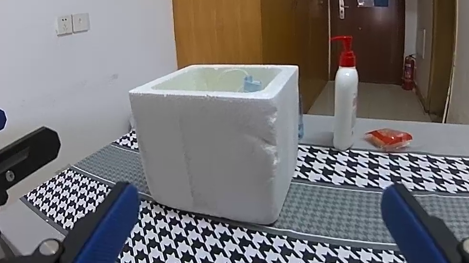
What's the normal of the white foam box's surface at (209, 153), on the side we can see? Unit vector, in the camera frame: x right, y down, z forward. (-0.32, 0.39, -0.86)
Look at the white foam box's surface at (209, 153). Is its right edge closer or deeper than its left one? closer
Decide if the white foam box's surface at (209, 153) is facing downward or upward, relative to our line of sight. downward
